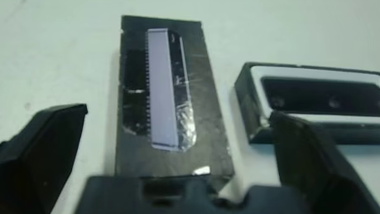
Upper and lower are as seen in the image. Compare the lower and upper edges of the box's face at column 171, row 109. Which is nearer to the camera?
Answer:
the lower edge
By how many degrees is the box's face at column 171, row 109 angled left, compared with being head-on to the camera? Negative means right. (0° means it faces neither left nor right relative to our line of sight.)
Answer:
-7
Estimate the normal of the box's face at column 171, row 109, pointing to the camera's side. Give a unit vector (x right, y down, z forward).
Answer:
(0.17, -0.58, -0.79)
